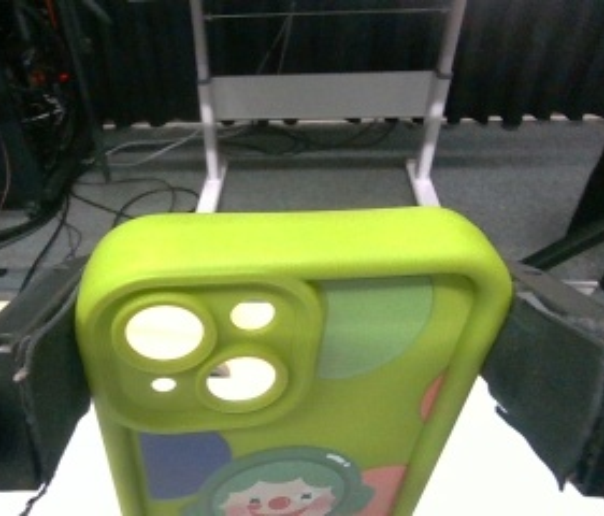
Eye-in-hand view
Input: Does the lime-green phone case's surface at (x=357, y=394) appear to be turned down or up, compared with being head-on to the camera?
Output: down
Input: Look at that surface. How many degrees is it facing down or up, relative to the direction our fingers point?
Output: 13 degrees down
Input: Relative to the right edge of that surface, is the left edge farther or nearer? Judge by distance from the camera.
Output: nearer
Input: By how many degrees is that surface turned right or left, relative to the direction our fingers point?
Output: 5 degrees right
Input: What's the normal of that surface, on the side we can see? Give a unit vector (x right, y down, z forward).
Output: [0.21, 0.50, -0.84]
